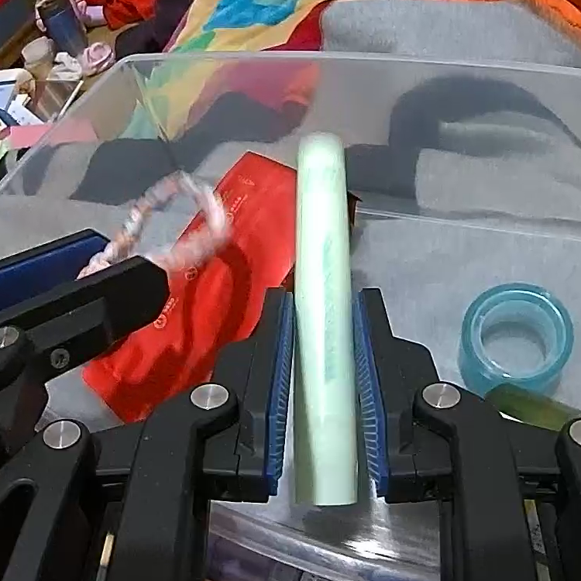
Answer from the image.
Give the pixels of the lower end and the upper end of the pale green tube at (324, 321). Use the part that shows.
(329, 506) and (318, 134)
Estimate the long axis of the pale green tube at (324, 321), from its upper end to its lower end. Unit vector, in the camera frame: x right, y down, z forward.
[0.00, 0.94, -0.34]
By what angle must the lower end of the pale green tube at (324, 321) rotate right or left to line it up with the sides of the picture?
Turn it left by 2 deg.
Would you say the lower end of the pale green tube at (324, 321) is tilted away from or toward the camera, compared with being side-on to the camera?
Toward the camera.
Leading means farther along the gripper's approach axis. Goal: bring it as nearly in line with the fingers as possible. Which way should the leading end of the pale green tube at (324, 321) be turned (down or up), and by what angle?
Turn it down by 43 deg.
